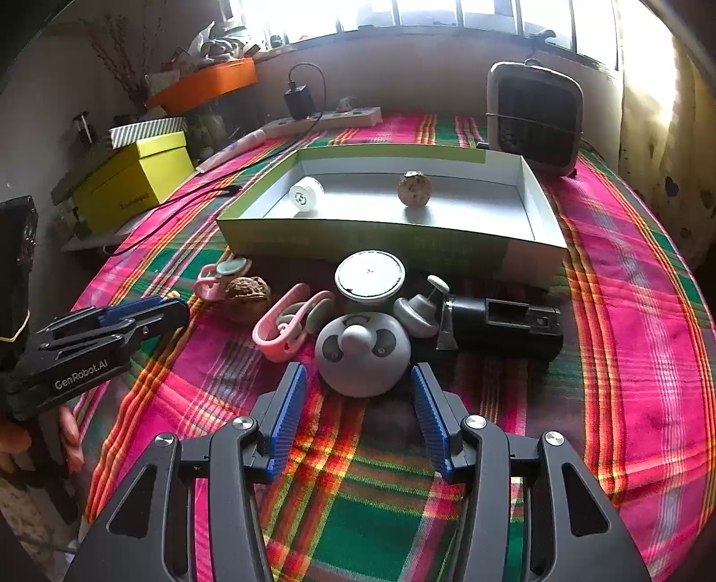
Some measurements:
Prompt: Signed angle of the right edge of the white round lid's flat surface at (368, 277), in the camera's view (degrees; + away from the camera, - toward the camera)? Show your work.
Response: Normal (right, down, forward): x=-0.12, y=-0.65, z=-0.75
Result: -7

